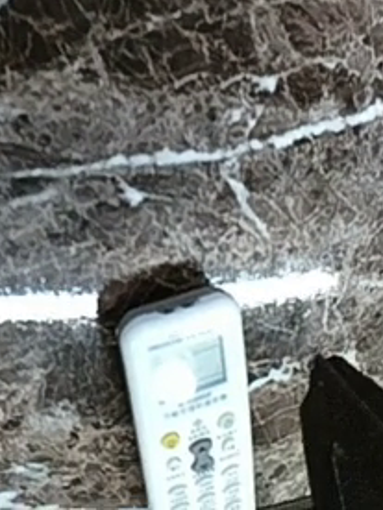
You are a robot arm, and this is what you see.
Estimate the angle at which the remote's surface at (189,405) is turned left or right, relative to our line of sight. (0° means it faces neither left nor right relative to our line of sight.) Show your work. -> Normal (right, down, forward): x=0.39, y=0.31, z=-0.87
Result: Right by 26 degrees
